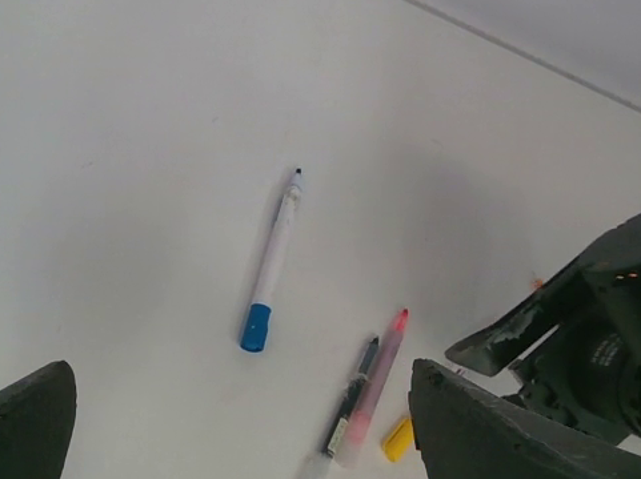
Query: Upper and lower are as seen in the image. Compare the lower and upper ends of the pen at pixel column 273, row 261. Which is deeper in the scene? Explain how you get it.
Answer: Ends: upper column 298, row 169; lower column 248, row 351
Axis, lower to upper (right, down, forward): (0.18, -0.80, 0.57)
Result: Upper.
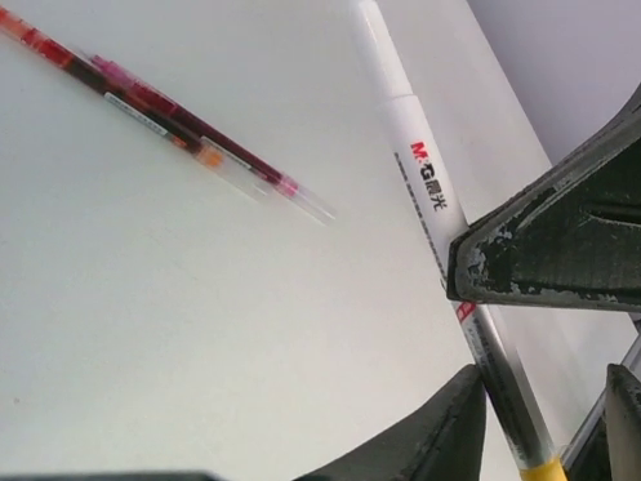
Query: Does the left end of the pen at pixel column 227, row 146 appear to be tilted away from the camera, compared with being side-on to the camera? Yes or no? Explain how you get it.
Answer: Ends: left column 91, row 56; right column 333, row 217
Axis, right to left (right, down, forward): (-0.79, -0.51, -0.34)
Result: No.
